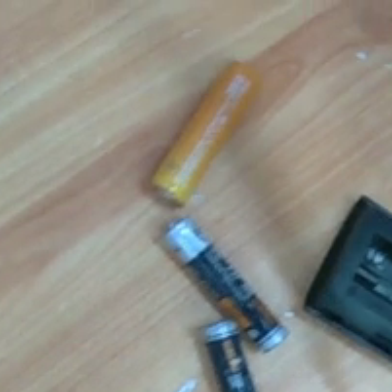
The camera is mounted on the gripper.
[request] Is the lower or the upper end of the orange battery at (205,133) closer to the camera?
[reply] lower
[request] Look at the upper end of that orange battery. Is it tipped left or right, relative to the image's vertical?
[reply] right
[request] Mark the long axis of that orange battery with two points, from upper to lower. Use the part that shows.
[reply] (248,66) and (163,197)
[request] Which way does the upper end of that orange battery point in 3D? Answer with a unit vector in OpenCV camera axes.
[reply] [0.53, -0.80, 0.28]
